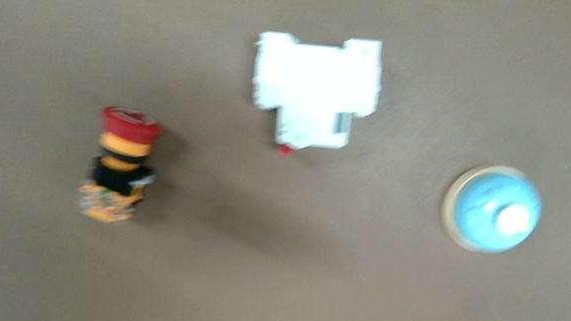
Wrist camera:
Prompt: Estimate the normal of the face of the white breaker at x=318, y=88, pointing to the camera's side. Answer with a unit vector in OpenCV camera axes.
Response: [-0.05, 0.09, -0.99]

